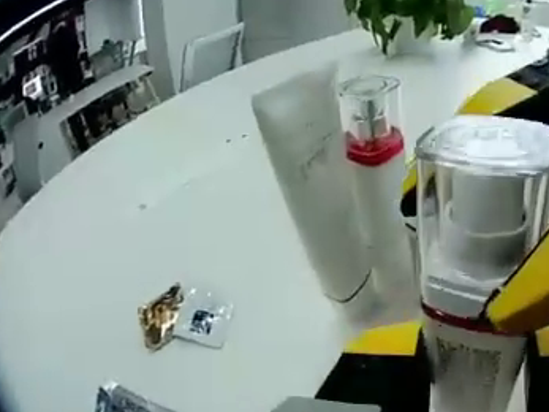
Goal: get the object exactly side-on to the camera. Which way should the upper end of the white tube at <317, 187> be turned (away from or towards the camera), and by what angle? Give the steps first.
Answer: Ends: upper <291, 74>; lower <355, 298>
Axis, lower to upper (right, down, forward): (-0.32, -0.80, -0.51)
Result: turn it 35 degrees away from the camera
